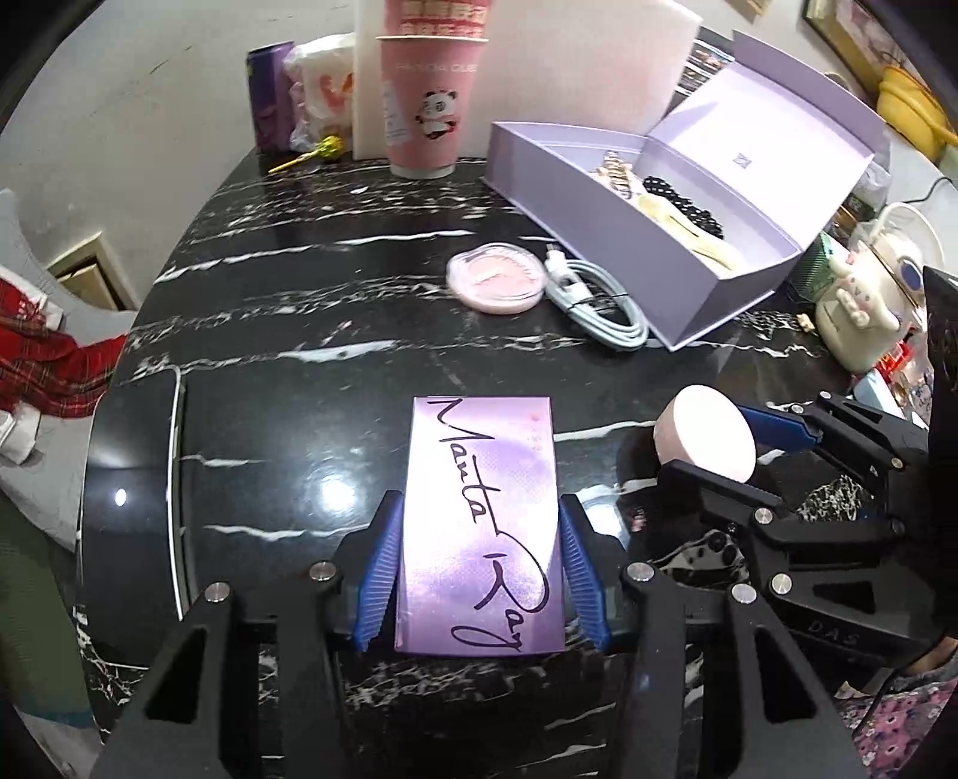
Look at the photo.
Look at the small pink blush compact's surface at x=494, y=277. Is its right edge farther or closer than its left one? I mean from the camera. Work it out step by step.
Normal (right, down, forward): (0.12, -0.51, -0.85)
Result: farther

